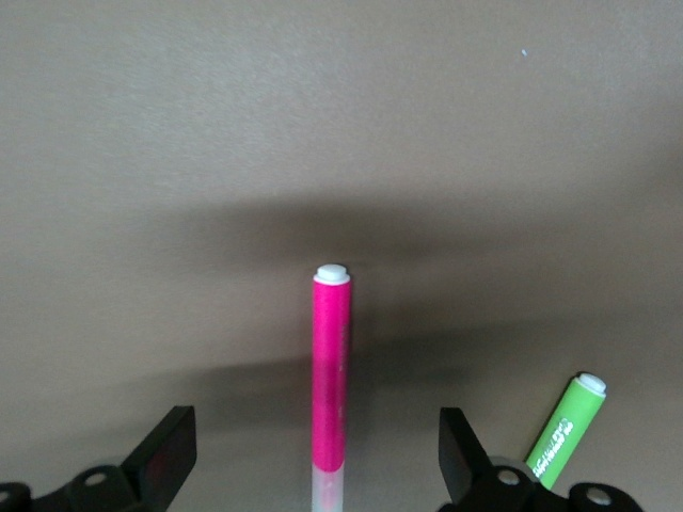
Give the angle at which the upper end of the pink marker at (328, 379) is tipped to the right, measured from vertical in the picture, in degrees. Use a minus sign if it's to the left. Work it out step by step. Ends: upper (330, 264); lower (327, 511)
Result: 1
